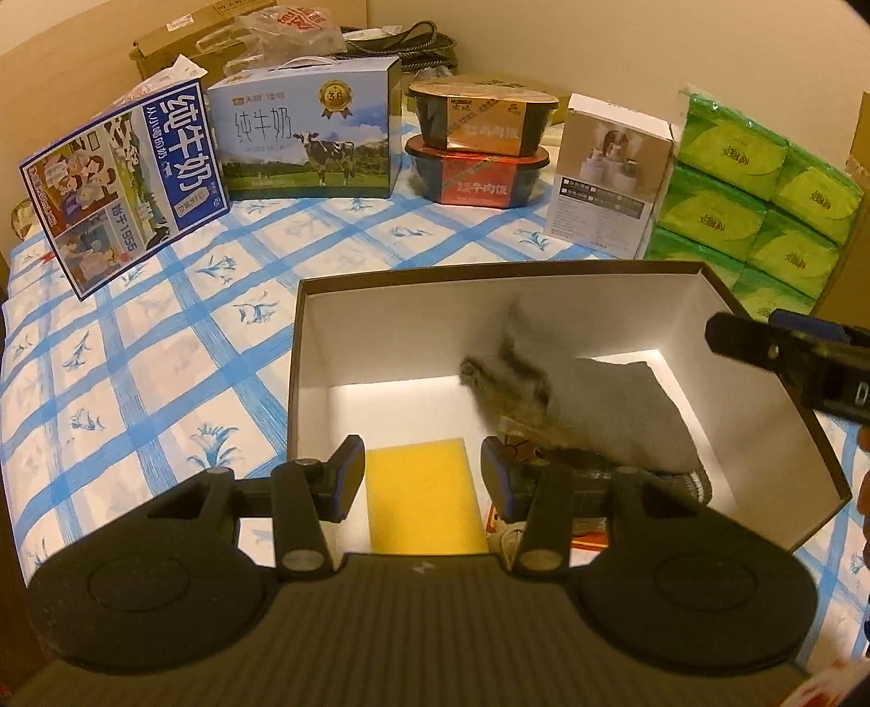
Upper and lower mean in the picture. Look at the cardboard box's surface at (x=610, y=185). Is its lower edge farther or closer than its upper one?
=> Farther.
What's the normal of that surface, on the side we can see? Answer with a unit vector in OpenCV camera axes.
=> (-0.41, 0.67, -0.63)
